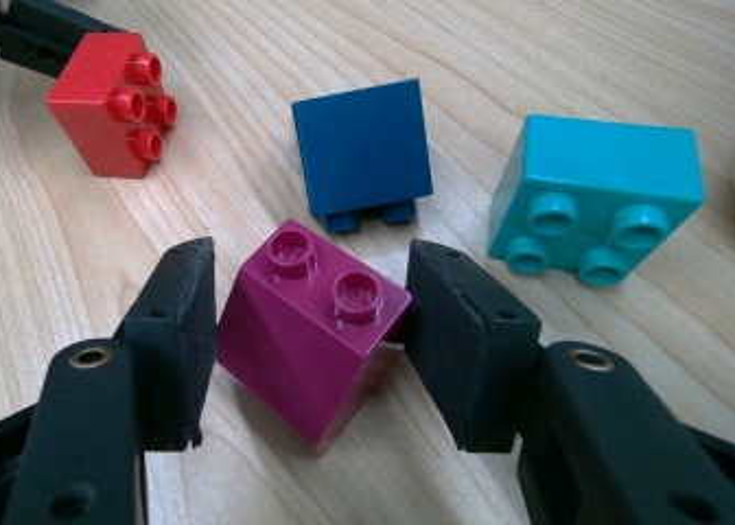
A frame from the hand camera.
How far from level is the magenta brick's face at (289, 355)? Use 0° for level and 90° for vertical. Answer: 55°.
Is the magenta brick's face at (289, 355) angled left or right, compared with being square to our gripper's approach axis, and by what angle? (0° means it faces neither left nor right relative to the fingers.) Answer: Left by 36°.
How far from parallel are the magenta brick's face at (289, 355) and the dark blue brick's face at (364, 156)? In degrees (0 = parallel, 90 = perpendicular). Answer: 35°.
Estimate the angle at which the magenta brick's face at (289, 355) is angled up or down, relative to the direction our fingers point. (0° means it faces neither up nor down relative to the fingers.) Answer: Down by 4°.
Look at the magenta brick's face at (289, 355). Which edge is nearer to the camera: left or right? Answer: Right.
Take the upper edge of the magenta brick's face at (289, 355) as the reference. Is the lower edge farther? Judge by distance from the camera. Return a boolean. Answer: True
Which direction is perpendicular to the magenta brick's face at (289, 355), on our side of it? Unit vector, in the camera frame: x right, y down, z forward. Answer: (-0.42, 0.30, -0.86)
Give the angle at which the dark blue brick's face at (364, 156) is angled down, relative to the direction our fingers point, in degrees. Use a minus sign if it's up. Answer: -5
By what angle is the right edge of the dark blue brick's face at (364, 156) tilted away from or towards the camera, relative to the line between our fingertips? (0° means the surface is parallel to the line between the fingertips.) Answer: Towards by 2°.
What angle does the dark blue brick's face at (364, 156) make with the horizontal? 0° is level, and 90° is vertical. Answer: 44°.
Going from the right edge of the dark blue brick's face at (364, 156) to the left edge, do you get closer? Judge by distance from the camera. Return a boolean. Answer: True
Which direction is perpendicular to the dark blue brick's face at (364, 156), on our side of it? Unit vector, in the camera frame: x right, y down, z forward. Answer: (0.16, 0.22, -0.96)
